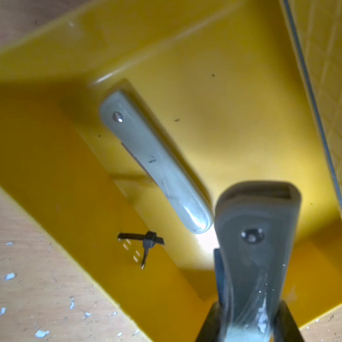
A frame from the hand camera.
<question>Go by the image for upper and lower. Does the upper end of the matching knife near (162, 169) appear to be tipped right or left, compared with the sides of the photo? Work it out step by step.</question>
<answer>Ends: upper (106, 96); lower (208, 230)
Result: left</answer>
